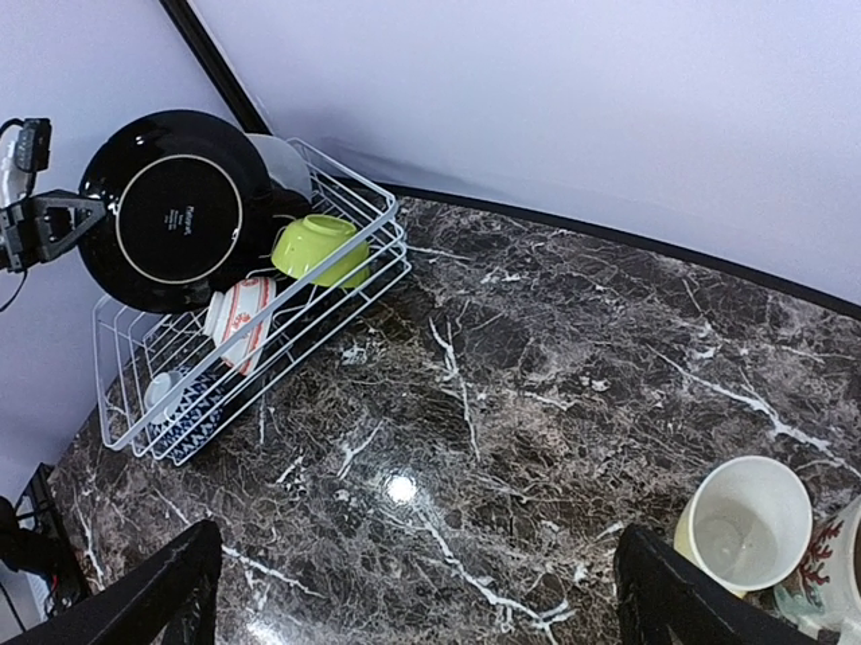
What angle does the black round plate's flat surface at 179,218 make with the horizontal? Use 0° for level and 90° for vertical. 78°
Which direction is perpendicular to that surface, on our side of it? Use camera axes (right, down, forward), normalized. x=0.59, y=0.31, z=-0.74
